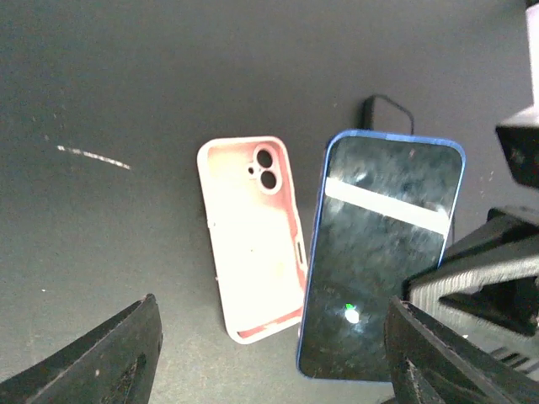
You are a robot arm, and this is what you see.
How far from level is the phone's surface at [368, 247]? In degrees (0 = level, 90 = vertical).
39°
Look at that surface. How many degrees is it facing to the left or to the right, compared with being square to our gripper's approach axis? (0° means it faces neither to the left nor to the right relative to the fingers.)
Right by 1°
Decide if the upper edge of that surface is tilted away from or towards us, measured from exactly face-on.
Towards
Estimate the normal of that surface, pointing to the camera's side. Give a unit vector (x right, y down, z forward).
[-0.01, 0.22, -0.98]
